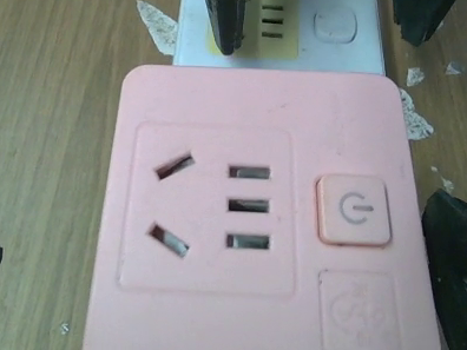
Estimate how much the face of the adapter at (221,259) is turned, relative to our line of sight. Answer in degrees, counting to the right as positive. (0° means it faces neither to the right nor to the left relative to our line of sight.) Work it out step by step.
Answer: Normal (right, down, forward): [0.03, -0.27, -0.96]
Result: 1
